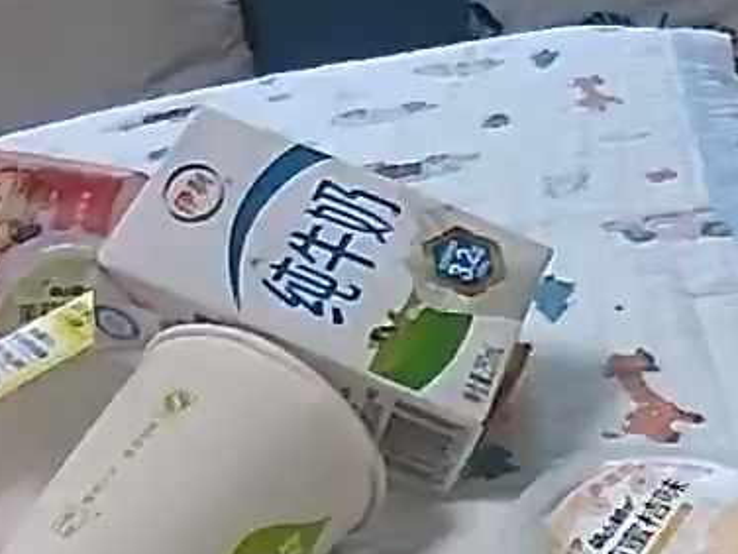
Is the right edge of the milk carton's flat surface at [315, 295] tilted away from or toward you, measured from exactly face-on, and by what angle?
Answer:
away by 12 degrees
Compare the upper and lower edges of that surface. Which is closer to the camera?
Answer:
lower
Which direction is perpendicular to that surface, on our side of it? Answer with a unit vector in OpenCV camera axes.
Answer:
[0.20, -0.62, -0.76]
